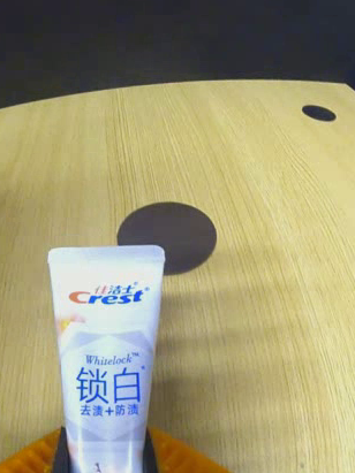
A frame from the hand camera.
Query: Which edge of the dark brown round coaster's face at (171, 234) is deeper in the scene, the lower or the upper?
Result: The upper edge
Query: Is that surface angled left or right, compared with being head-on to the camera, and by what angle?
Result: Left by 4 degrees
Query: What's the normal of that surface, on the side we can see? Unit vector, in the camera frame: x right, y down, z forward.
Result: x=-0.04, y=-0.64, z=-0.77
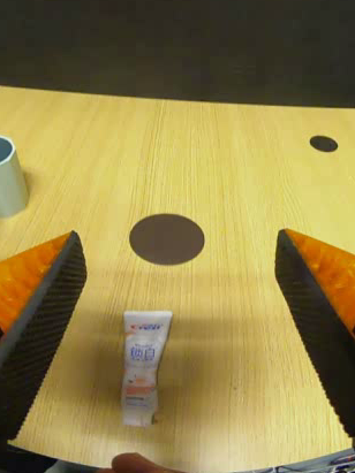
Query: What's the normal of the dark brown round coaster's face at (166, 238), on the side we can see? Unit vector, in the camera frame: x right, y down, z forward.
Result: x=0.02, y=-0.58, z=-0.81
